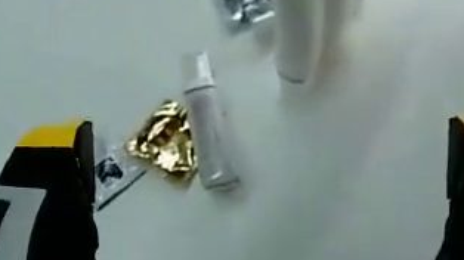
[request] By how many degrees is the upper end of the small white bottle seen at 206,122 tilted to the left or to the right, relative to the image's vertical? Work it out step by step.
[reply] Ends: upper 194,54; lower 220,190
Result: Left by 11 degrees.
